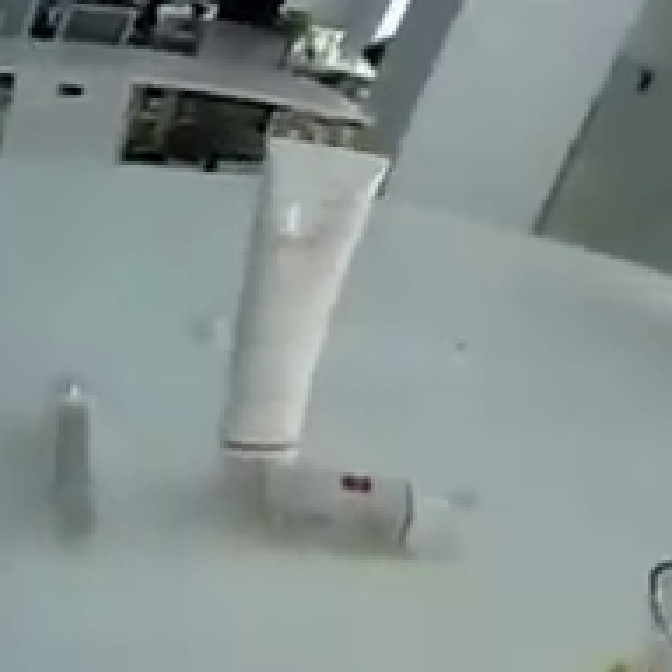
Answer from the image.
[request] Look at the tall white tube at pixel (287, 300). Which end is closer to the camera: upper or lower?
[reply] Upper
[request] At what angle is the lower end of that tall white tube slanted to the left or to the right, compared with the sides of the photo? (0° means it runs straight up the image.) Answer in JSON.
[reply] {"direction": "left", "degrees": 13}
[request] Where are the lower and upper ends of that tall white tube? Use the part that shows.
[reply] (257, 458) and (329, 145)
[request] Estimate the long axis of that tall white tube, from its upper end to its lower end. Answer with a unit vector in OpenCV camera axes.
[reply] (-0.21, 0.91, 0.35)
